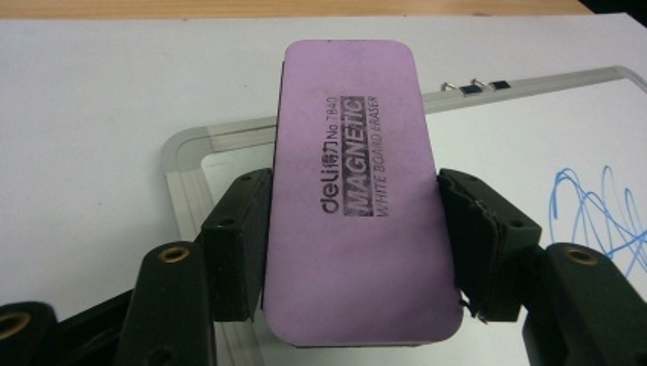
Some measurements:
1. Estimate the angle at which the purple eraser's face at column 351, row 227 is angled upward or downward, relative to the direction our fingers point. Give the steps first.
Normal (right, down, forward): (0.05, -0.42, -0.91)
Fingers: (0.00, -0.30, 0.95)
Result: 42° up.
